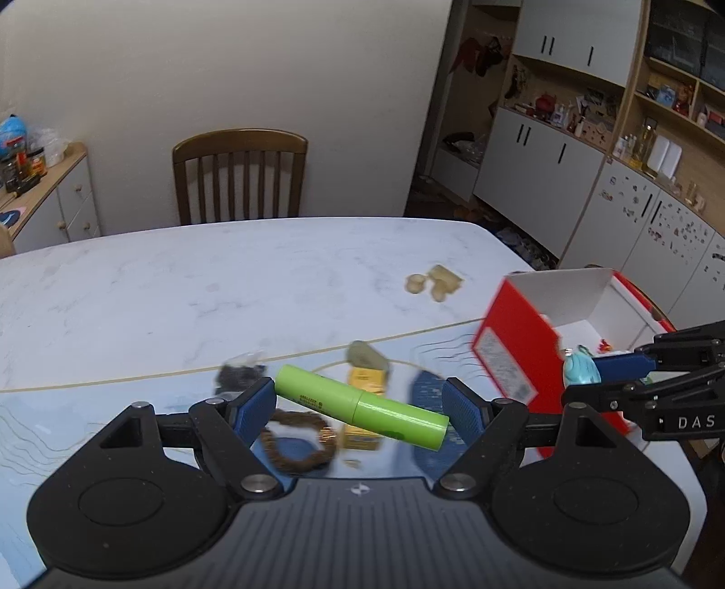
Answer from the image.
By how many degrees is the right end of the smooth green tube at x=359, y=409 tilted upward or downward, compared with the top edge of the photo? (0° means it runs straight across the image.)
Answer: Down by 19°.
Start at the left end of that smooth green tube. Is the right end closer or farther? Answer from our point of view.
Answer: Closer.
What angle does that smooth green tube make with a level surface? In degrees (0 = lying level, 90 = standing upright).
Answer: 7°.
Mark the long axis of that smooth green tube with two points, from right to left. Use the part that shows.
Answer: x=444, y=436 and x=275, y=377
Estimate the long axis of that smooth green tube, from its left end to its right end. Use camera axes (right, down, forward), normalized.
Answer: x=0.93, y=0.25, z=-0.26
